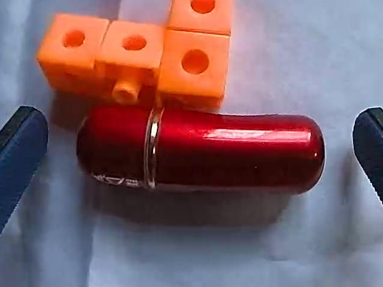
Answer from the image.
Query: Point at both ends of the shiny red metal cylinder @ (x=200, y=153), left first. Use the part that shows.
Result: (x=77, y=140) and (x=324, y=154)
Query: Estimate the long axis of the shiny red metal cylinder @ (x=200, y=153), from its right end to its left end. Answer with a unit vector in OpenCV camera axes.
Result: (-1.00, -0.06, 0.03)
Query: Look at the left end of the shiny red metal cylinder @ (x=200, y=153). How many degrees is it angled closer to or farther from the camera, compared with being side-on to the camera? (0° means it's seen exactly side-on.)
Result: 0°.
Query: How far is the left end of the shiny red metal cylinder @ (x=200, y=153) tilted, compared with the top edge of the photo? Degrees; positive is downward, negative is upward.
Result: -3
